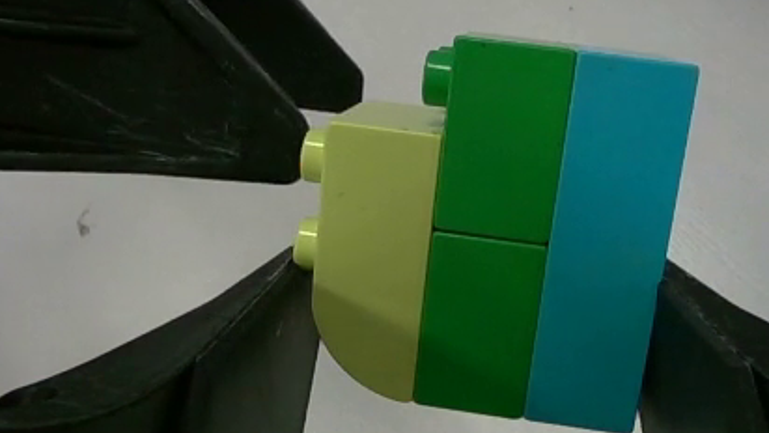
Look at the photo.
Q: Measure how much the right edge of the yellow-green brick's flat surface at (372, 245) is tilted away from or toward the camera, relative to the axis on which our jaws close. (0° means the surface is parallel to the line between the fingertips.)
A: Toward by 5 degrees.
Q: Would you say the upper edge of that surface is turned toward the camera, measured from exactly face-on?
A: Yes.
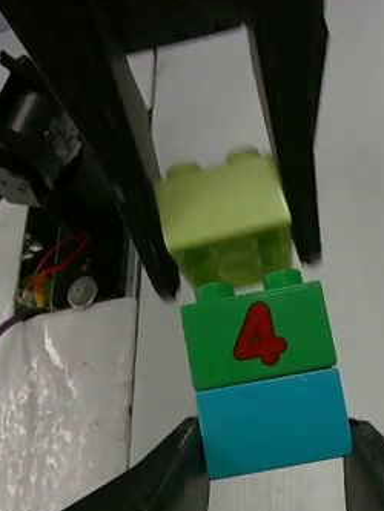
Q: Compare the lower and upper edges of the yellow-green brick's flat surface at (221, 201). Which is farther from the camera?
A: Upper.
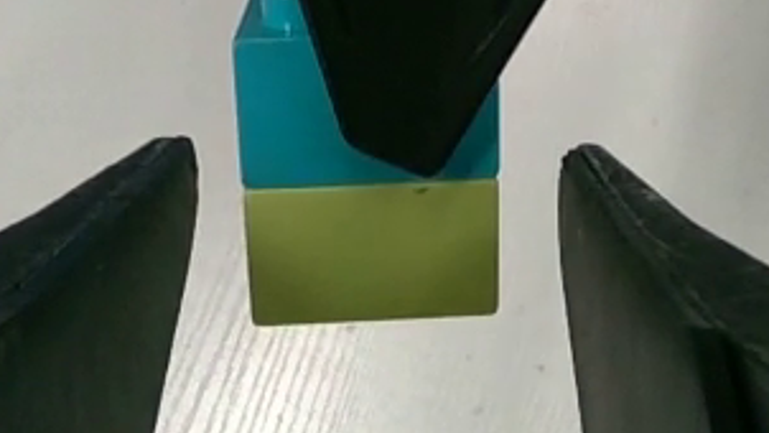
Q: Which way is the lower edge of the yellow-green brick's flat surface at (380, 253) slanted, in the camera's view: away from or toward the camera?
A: Away.
